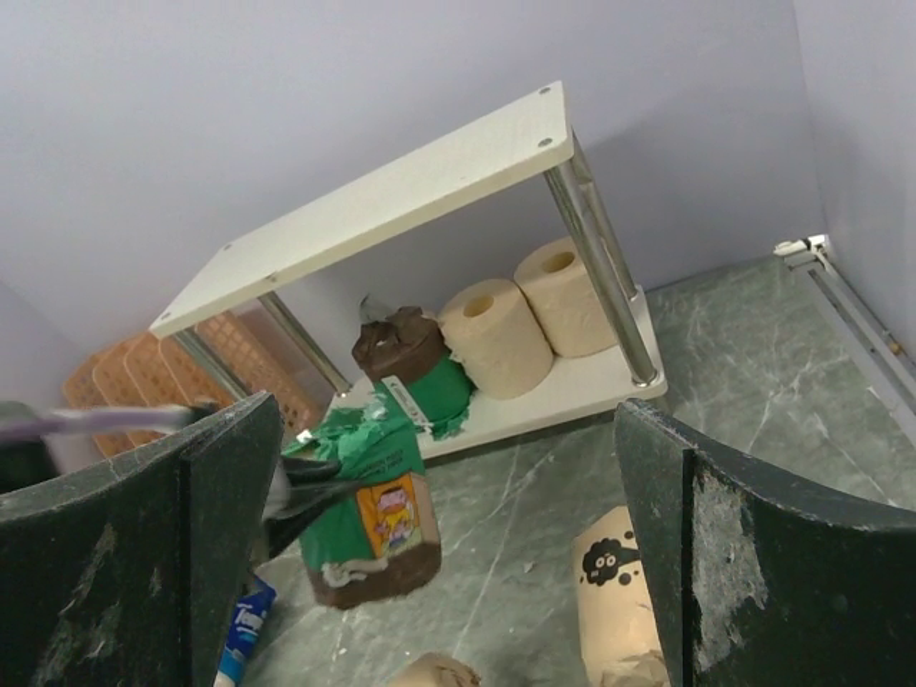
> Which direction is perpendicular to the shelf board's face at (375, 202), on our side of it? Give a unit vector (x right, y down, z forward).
[-0.47, -0.72, -0.52]
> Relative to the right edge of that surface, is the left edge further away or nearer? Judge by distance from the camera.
Further away.
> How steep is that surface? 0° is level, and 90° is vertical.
0 degrees.
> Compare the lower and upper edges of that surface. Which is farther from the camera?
Upper.
